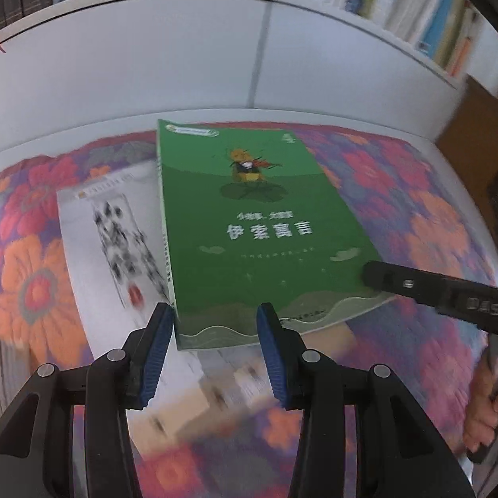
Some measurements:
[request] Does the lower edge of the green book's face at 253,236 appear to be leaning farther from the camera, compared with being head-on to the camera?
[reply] nope
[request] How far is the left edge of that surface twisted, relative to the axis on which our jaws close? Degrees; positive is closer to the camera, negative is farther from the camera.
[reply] 9
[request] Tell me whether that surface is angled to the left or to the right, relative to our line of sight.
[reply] right
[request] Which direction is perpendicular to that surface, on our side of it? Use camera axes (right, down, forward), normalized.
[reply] [0.29, -0.54, -0.79]
